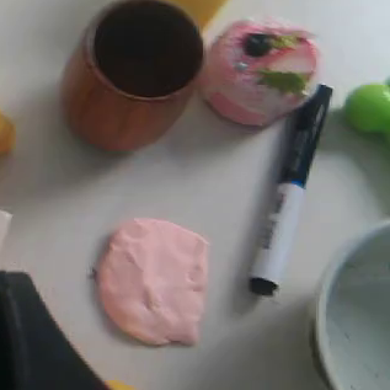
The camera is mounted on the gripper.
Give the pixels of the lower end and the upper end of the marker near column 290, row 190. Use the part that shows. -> column 262, row 295 and column 318, row 83
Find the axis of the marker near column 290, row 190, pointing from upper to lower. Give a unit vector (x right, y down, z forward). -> x=-0.28, y=0.85, z=-0.45
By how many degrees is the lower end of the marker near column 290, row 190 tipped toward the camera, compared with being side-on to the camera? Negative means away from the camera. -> 30
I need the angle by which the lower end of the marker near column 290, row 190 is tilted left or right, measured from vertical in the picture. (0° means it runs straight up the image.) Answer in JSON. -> {"direction": "left", "degrees": 15}
